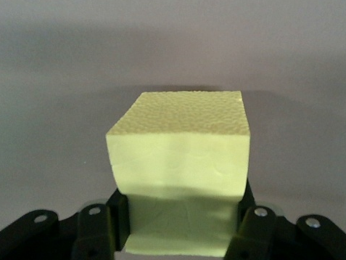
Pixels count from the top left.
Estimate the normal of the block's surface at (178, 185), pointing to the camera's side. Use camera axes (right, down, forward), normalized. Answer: [-0.12, 0.41, -0.91]
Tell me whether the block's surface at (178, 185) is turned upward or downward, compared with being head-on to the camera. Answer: Down.
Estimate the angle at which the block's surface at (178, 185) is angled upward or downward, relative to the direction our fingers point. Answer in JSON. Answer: {"direction": "down", "degrees": 11}
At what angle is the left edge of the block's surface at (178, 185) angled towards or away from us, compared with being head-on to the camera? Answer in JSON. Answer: {"direction": "away", "degrees": 7}
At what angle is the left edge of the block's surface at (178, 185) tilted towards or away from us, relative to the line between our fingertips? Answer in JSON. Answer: {"direction": "away", "degrees": 1}
